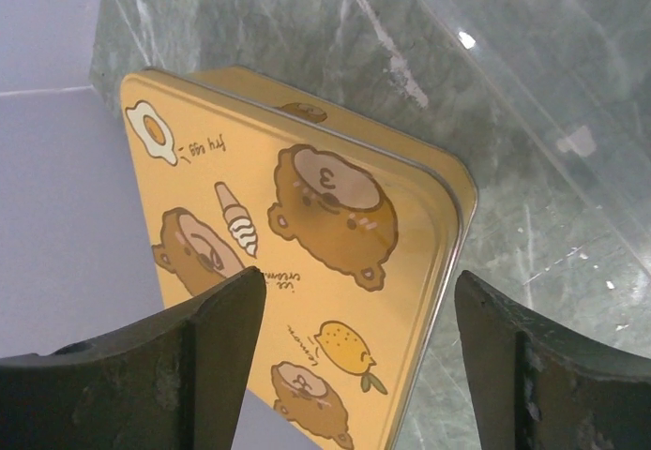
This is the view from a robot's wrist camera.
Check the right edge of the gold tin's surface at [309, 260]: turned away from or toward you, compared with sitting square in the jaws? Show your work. Normal (right, down, forward): [-0.61, 0.39, -0.69]
Line between the fingertips: [0.99, 0.01, -0.12]
Result: toward
